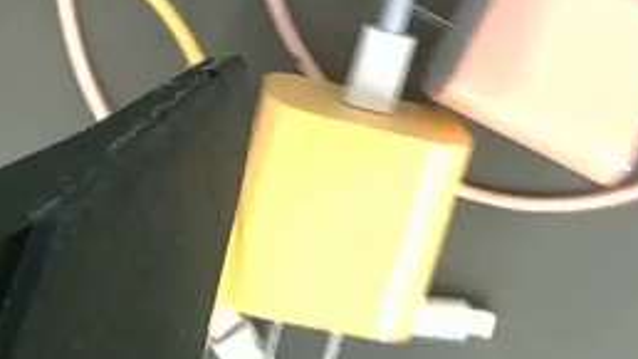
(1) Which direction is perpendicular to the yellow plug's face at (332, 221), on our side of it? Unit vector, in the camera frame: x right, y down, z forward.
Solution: x=0.00, y=0.30, z=-0.95
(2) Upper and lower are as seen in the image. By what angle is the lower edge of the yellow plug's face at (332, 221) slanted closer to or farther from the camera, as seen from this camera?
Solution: Farther from the camera by 20°
